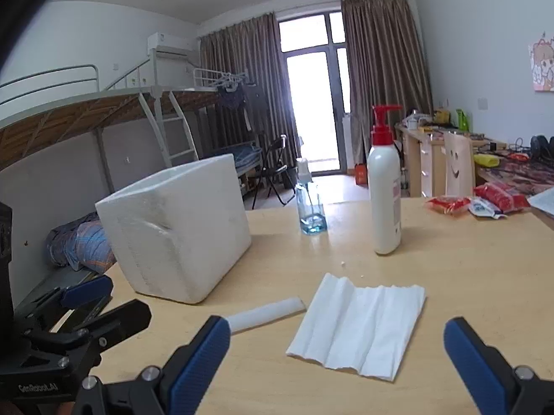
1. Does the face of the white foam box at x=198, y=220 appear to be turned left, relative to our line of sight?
No.
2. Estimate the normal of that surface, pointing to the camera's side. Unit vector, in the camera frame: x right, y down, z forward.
x=0.90, y=-0.04, z=-0.43
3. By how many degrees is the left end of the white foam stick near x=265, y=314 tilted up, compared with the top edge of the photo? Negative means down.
-18
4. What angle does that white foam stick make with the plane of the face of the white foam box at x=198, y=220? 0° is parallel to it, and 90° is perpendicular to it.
55 deg.
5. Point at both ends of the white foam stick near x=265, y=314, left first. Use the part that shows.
x=226, y=327 and x=304, y=301
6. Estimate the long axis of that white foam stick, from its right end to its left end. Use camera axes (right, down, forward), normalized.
x=-0.96, y=0.25, z=-0.14
